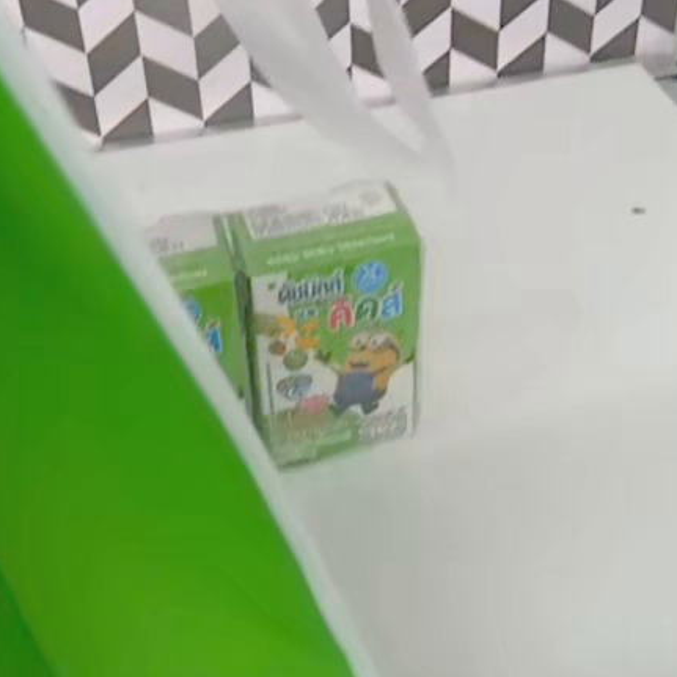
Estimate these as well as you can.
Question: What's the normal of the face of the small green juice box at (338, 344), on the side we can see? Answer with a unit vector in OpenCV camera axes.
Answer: x=0.47, y=0.48, z=-0.74

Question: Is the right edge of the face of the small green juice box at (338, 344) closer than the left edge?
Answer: no

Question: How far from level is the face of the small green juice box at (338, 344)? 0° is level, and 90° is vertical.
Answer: 85°

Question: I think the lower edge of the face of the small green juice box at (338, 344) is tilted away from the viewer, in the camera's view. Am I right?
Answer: yes

